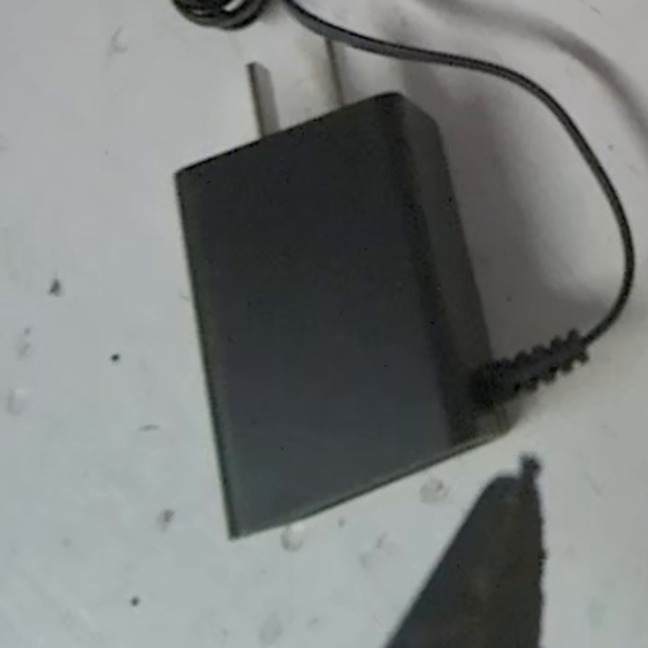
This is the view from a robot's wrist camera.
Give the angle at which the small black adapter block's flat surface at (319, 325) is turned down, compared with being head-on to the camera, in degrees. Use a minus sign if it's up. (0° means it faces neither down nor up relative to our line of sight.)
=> -2
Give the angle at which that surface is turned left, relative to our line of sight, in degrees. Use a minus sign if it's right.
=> 21
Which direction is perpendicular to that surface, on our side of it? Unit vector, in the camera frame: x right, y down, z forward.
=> (-0.36, -0.04, -0.93)
